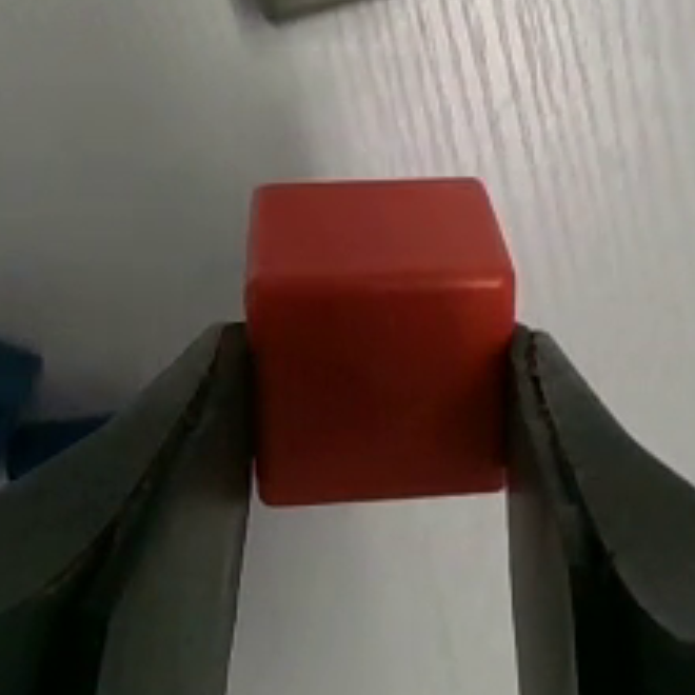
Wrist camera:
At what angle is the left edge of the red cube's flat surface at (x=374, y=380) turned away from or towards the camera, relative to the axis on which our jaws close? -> 6° towards.
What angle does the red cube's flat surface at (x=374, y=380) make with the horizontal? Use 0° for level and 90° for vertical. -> 8°.
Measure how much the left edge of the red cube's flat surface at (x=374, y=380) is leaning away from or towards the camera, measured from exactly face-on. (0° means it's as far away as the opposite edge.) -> 4° towards.
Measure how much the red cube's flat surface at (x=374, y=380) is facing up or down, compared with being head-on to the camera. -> 28° down.
